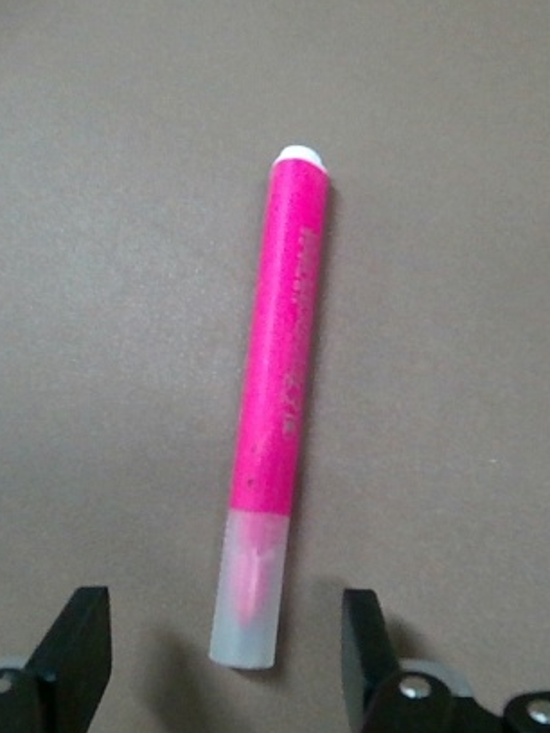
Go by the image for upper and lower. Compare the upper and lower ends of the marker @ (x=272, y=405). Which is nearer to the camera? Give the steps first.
Ends: upper (x=307, y=146); lower (x=237, y=668)
Axis, lower to upper (right, down, forward): (0.13, -0.97, 0.22)
Result: Lower.
